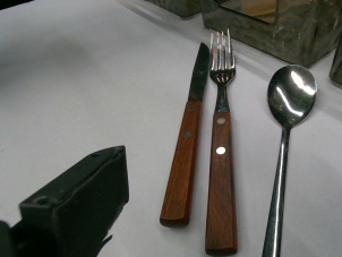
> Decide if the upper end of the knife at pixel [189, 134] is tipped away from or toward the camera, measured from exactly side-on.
Away from the camera
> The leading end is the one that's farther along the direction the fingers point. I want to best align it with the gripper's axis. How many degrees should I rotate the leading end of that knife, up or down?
Turn it 28° down
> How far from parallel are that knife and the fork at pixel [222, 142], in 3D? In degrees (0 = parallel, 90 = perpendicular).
1°
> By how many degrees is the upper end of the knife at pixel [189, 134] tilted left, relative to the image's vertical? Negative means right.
-10
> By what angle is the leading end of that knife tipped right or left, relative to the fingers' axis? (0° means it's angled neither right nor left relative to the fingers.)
2° right
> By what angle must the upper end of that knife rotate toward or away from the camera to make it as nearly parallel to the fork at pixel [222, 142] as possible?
0°
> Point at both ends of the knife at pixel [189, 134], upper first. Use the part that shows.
[204, 43] and [173, 226]
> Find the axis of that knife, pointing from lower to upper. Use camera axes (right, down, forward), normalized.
x=0.17, y=-0.70, z=0.69
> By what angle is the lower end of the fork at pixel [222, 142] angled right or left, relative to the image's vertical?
1° left
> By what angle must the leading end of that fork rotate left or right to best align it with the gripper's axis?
Turn it 2° left
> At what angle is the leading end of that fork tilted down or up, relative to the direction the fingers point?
29° up
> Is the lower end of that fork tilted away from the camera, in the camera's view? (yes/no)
No
